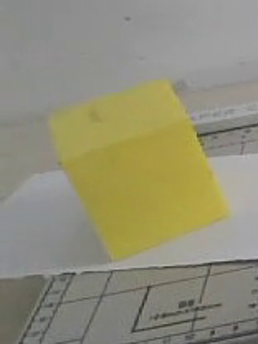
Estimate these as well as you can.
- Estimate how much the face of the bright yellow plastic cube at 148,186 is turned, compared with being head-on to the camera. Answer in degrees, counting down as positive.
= 23
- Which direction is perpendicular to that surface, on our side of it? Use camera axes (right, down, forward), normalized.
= [0.15, 0.38, -0.91]
